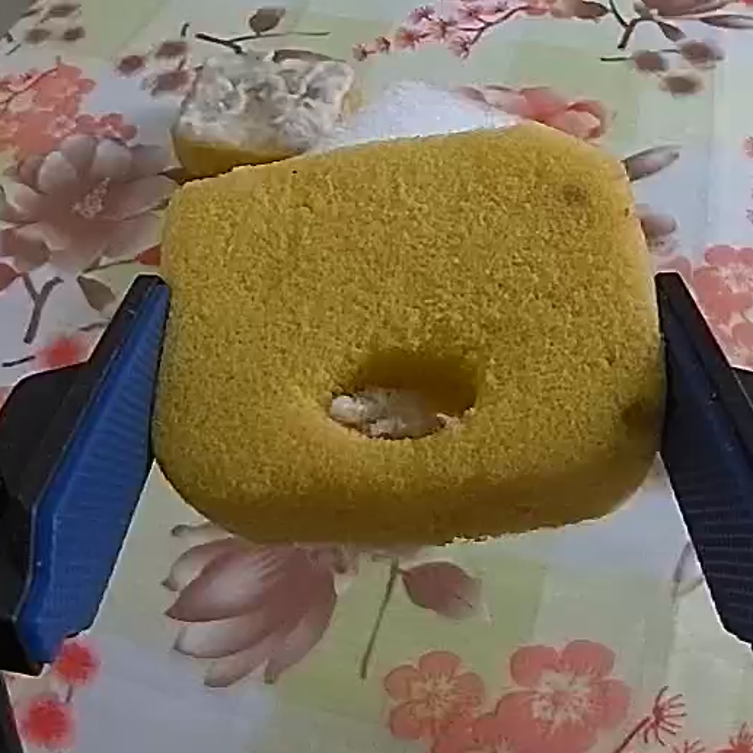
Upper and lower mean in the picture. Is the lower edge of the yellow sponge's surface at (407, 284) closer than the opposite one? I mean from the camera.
yep
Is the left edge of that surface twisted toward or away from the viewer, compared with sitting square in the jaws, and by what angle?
away from the viewer by 5°
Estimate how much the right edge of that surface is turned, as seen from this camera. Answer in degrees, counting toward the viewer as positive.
5
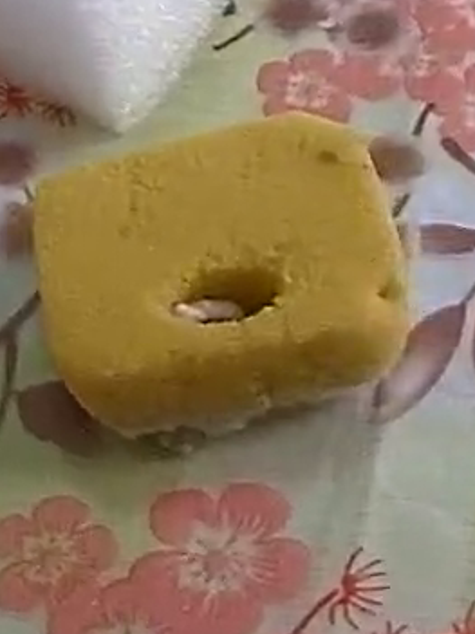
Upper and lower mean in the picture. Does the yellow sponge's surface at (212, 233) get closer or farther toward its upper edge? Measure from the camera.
farther
